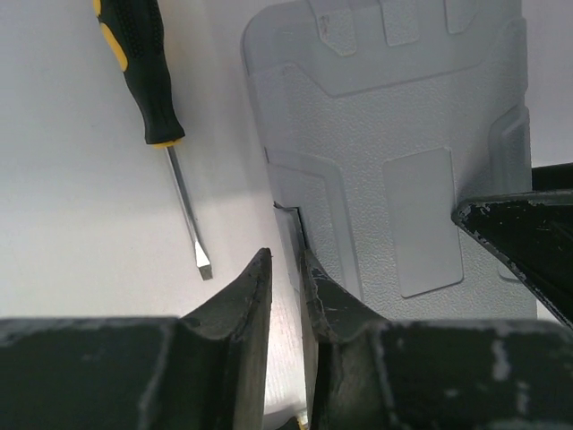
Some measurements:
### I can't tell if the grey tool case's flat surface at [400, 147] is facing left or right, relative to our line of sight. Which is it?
Right.

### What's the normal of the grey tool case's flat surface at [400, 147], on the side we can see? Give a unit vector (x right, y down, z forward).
(0.16, 0.21, -0.96)

